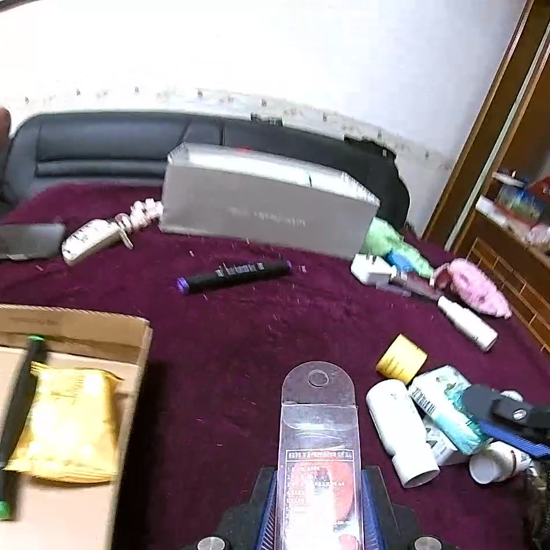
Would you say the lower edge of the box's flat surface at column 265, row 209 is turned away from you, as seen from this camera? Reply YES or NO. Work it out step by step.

Normal (right, down, forward): [0.11, 0.51, -0.86]
Result: YES

